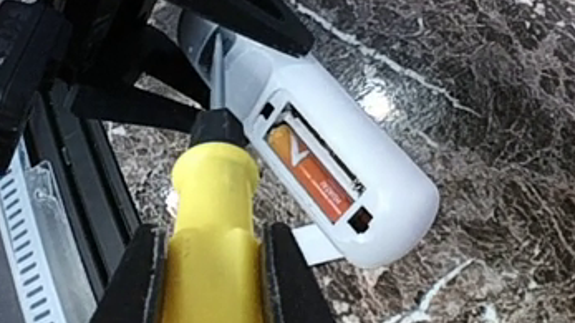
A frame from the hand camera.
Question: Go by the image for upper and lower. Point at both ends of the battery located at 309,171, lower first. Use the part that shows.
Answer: 344,214 and 274,127

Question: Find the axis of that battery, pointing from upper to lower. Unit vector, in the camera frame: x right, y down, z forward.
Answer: [0.59, 0.76, -0.29]

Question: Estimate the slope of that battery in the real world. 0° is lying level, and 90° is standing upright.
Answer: 9°

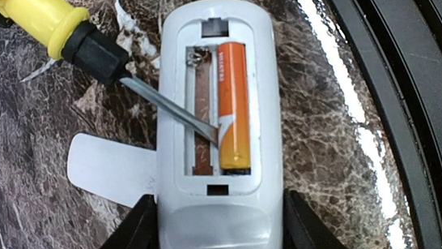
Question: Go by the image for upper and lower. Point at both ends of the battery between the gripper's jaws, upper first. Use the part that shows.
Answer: 230,42 and 237,174

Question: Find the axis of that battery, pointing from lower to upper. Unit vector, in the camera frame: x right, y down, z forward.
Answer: [-0.04, -0.99, 0.14]

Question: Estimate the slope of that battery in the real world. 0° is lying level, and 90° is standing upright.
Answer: 4°

